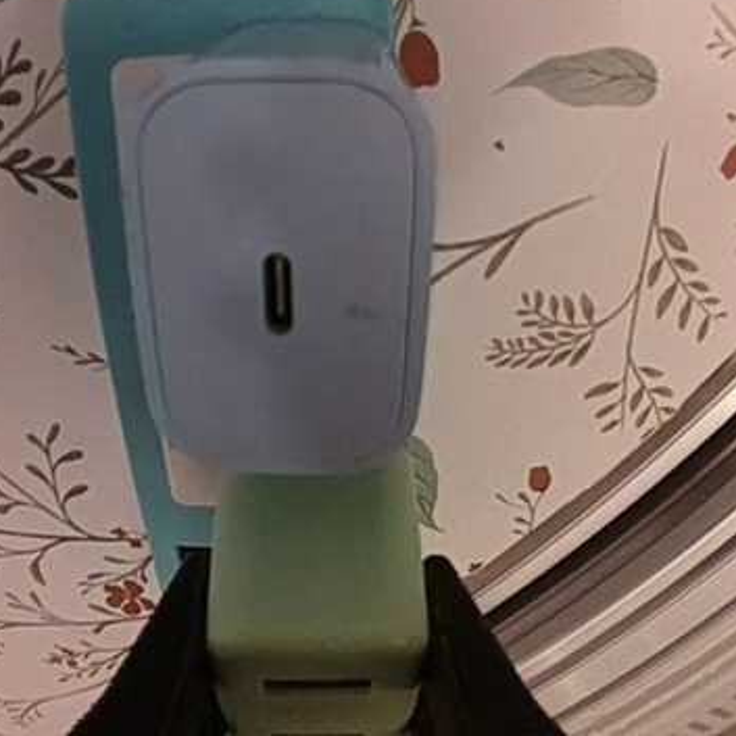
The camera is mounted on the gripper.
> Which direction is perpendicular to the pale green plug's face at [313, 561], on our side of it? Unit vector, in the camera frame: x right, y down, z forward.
x=0.02, y=-0.67, z=-0.74
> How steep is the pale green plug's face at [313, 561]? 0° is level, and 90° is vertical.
75 degrees
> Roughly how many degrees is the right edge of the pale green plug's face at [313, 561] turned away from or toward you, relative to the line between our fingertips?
toward by 2 degrees
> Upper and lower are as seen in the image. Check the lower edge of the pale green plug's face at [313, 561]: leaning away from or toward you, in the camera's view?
toward
